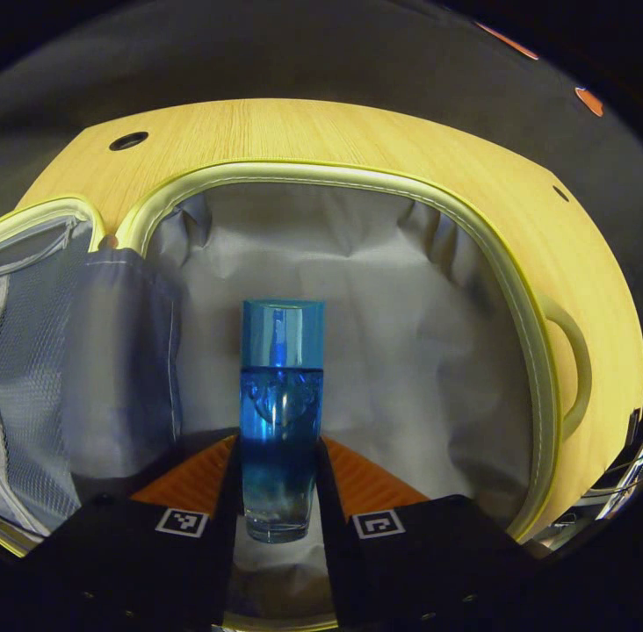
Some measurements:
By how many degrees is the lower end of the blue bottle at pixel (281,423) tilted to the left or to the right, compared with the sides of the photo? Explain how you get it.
Ends: lower (278,543); upper (284,300)
Result: 1 degree left
